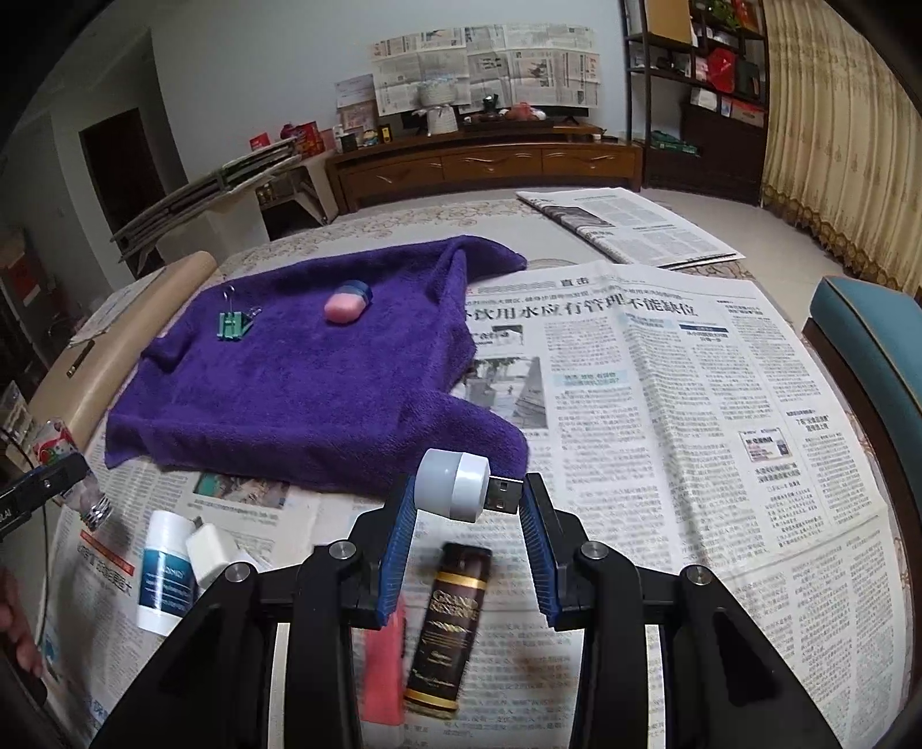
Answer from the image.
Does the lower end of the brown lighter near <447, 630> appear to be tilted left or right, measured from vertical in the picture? left
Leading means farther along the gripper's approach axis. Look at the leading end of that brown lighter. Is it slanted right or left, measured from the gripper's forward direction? right
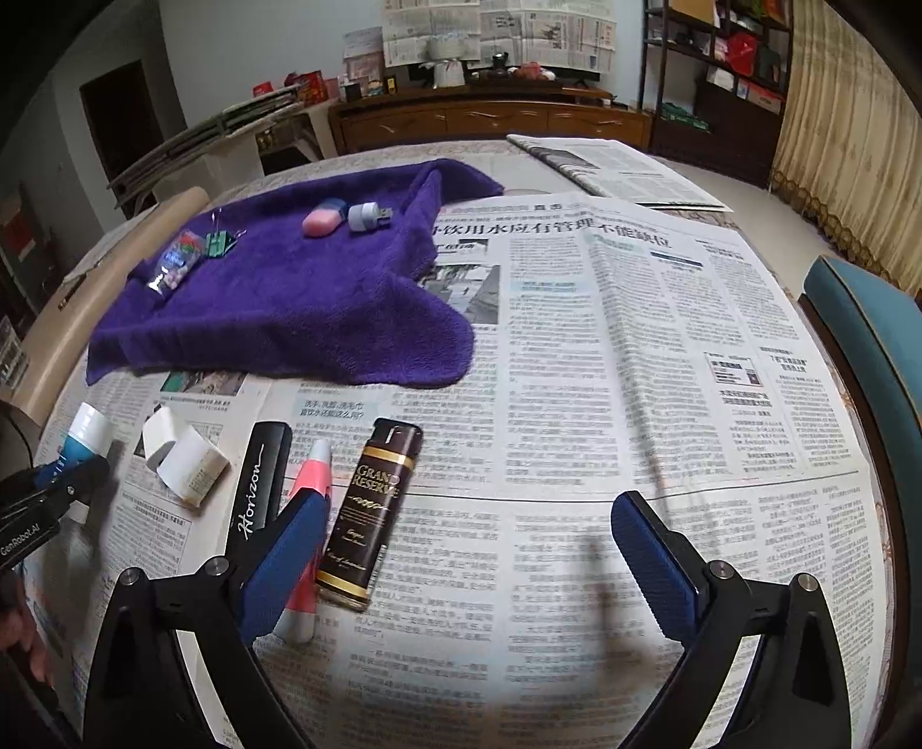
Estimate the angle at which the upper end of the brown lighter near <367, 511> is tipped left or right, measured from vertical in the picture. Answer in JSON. {"direction": "right", "degrees": 21}
